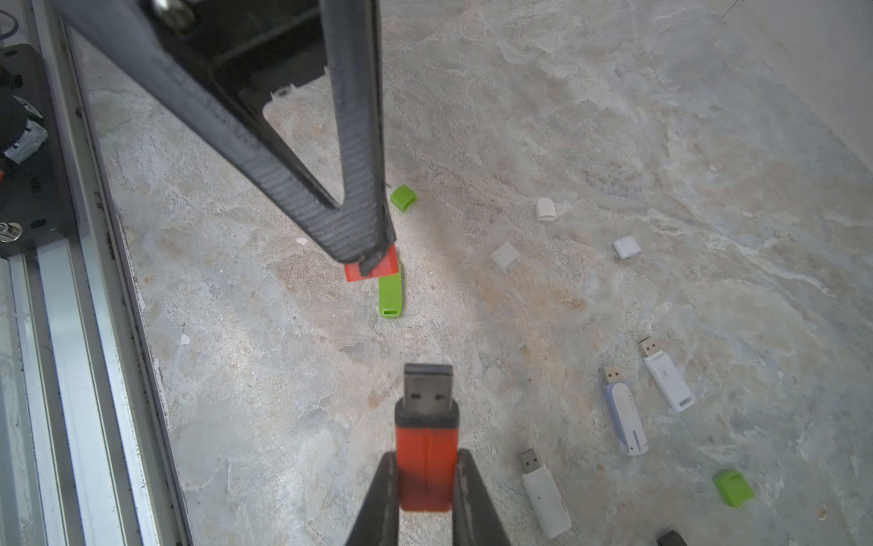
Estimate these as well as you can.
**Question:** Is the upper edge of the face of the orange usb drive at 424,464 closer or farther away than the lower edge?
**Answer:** Closer.

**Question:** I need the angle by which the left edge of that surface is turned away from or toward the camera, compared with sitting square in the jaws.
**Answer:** 0 degrees.

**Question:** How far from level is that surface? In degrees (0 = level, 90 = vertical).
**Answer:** 31 degrees.

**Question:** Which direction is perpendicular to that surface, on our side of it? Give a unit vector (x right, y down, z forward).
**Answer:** (0.03, 0.16, -0.99)

